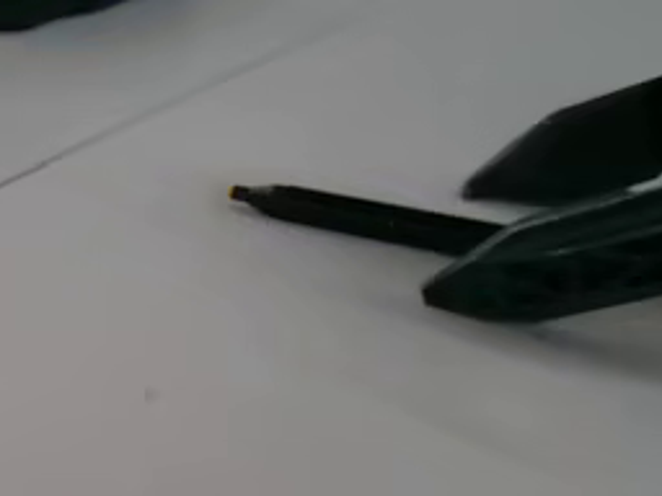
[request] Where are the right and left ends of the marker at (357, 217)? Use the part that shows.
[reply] (492, 244) and (230, 191)
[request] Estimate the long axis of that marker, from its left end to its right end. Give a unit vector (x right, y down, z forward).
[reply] x=0.93, y=0.26, z=-0.27
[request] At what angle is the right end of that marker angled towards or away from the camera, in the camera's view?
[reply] 15° towards.
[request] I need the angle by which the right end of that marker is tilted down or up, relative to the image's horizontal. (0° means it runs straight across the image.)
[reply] 12° down.
